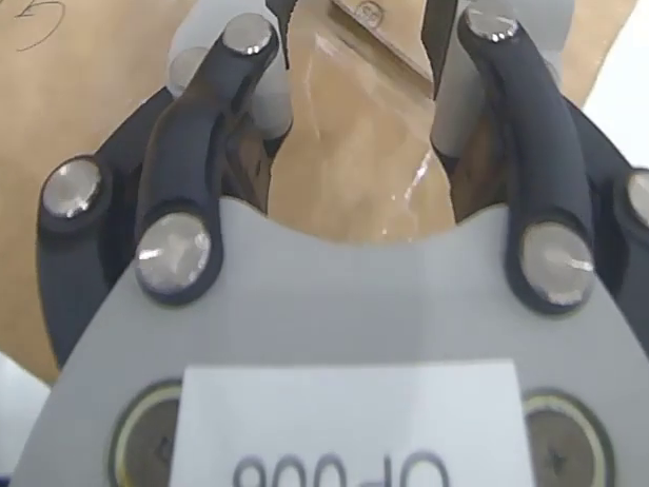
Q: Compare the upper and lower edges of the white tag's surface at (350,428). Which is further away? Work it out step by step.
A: Normal (right, down, forward): x=-0.08, y=-0.41, z=-0.91
Result: upper
